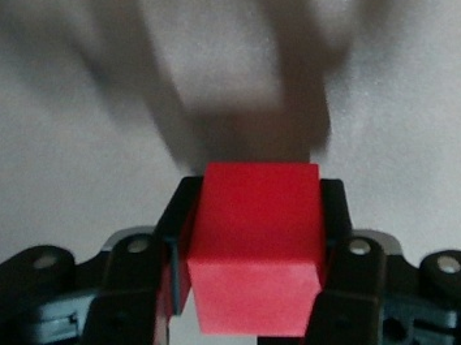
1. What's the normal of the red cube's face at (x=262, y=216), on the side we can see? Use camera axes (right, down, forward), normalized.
x=-0.08, y=-0.68, z=-0.73
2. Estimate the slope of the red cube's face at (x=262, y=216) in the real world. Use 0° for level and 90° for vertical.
88 deg
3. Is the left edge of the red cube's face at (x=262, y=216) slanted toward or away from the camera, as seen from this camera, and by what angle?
3 deg away from the camera
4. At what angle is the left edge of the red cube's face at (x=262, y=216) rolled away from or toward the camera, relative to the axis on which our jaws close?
1 deg toward the camera
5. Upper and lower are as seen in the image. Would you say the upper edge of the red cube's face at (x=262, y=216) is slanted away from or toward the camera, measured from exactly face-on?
away from the camera
